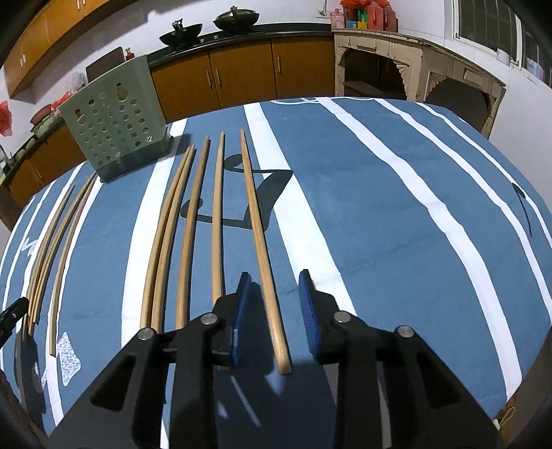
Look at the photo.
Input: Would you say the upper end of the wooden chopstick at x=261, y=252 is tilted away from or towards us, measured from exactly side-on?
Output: Away from us
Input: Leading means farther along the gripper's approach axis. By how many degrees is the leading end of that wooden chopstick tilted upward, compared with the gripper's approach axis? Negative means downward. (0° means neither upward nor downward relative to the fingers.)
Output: 36
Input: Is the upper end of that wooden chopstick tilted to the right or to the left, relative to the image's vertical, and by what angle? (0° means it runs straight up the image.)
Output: 10° to the left
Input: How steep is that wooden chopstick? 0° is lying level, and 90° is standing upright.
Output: 0°
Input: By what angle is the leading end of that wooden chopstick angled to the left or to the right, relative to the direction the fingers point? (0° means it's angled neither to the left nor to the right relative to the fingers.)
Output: 13° to the left
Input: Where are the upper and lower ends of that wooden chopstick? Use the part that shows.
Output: x=241, y=129 and x=286, y=374
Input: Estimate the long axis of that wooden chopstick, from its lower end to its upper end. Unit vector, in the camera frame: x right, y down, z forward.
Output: x=-0.19, y=-0.76, z=0.62
